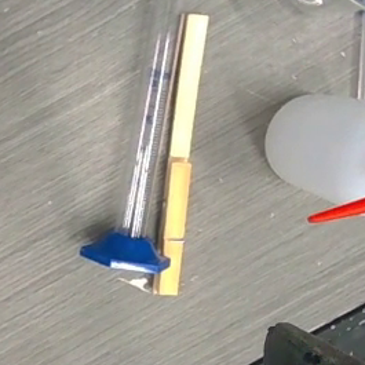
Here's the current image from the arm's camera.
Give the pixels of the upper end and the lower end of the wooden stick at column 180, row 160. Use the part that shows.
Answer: column 194, row 14 and column 167, row 296
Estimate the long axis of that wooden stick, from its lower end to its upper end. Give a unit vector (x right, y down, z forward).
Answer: (0.09, -0.99, -0.09)
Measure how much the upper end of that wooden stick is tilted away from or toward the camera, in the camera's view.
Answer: toward the camera by 3°
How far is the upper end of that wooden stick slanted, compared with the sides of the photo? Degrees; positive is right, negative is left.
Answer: 6
